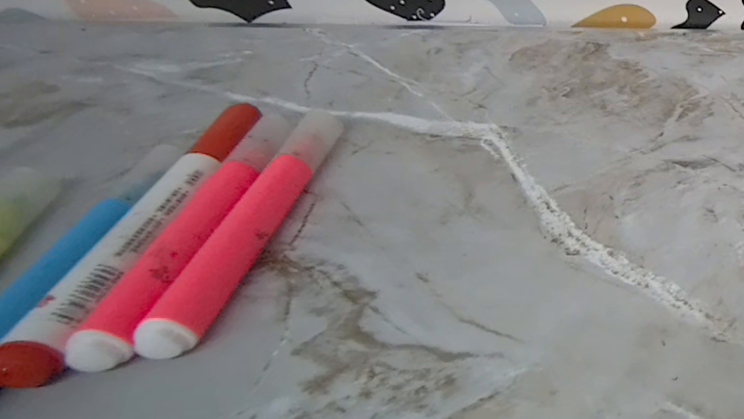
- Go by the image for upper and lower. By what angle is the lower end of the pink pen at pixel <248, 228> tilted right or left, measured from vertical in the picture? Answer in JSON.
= {"direction": "left", "degrees": 36}
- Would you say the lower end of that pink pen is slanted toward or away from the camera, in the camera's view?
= toward
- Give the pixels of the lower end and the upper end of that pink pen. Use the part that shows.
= <153, 359> and <329, 115>
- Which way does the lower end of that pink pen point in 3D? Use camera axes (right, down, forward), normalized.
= [-0.27, 0.63, -0.73]
